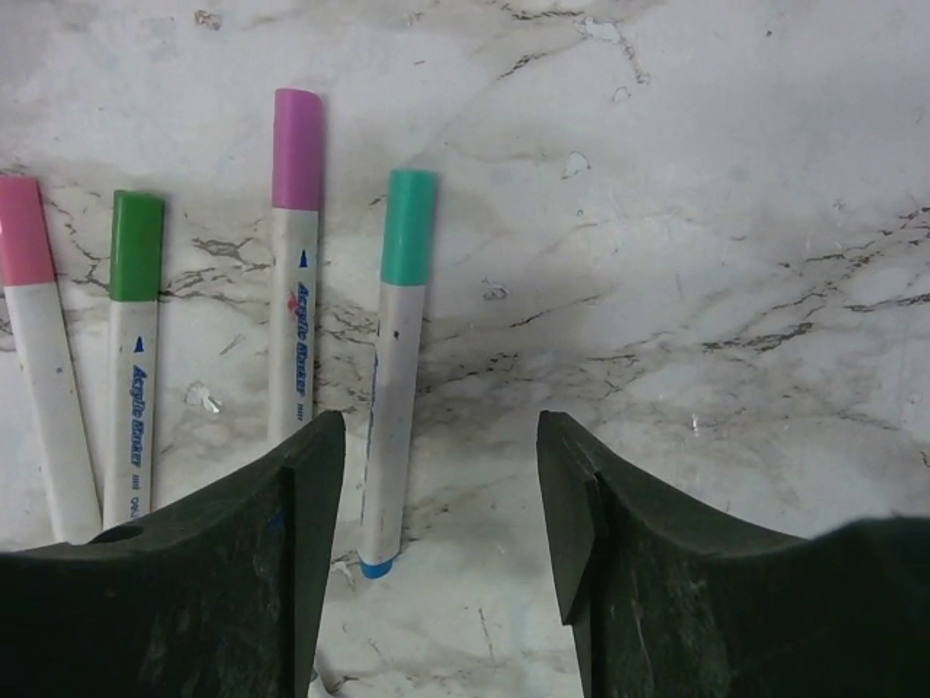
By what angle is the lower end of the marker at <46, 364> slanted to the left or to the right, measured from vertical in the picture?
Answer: 10° to the right
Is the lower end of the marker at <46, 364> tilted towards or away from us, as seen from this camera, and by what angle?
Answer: 12° away from us
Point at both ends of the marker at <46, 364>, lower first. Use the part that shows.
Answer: <79, 543> and <12, 177>
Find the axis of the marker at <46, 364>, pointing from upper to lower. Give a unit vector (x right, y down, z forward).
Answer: (0.01, 0.98, 0.22)
